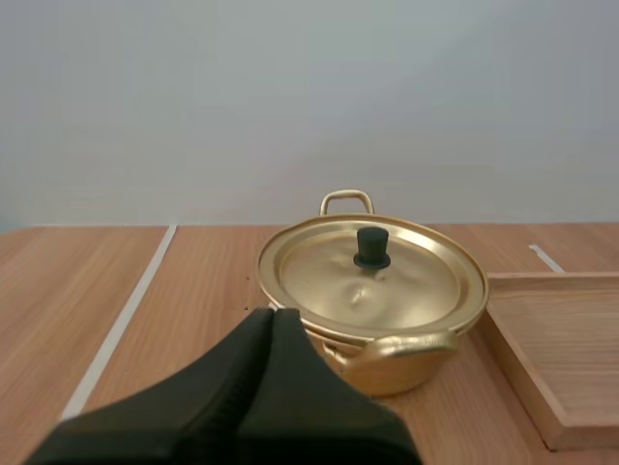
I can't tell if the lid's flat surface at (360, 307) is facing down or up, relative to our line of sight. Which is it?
Up.
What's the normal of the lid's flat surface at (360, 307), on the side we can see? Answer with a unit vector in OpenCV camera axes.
(0.00, -0.87, -0.49)
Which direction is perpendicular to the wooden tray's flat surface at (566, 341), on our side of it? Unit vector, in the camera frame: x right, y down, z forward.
(0.01, -0.87, -0.49)
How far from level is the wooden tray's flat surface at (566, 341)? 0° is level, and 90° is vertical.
0 degrees.
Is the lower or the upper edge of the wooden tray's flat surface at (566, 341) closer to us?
The lower edge.
